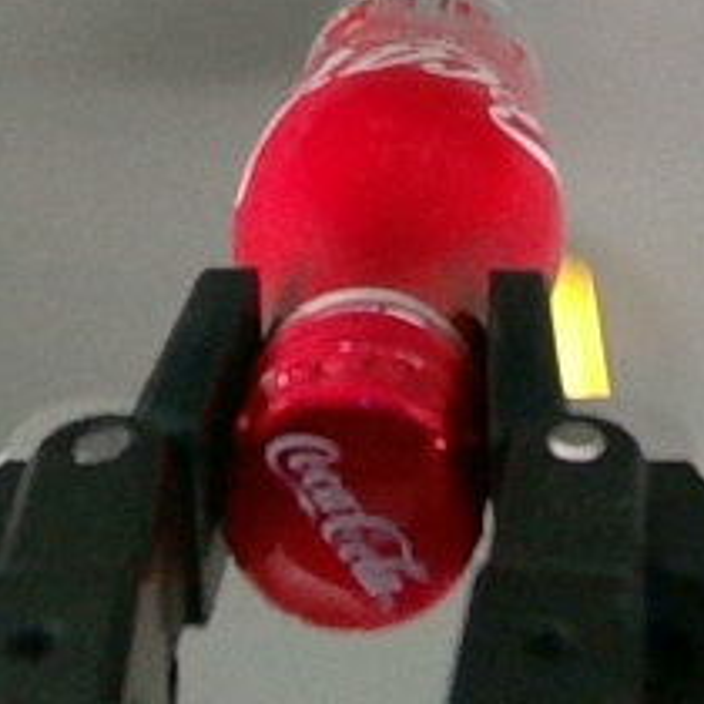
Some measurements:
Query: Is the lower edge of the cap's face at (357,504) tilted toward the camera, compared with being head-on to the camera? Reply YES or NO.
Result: NO
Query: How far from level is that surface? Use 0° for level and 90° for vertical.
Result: 9°
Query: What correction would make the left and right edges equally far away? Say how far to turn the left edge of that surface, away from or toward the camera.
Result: turn it toward the camera by 5°
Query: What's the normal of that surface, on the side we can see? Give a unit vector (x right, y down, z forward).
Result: x=-0.08, y=0.42, z=-0.91
